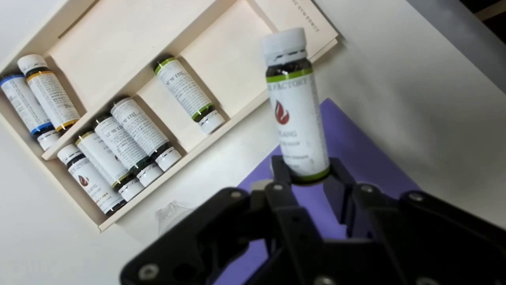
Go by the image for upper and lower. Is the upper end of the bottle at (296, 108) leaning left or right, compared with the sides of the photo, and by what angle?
11 degrees left
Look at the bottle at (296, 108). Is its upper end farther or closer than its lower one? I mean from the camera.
Closer
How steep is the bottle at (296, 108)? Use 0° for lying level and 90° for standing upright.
7 degrees
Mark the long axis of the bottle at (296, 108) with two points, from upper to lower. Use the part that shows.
(281, 31) and (310, 182)
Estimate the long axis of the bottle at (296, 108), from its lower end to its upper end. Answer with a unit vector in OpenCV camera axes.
[-0.22, -0.95, -0.24]
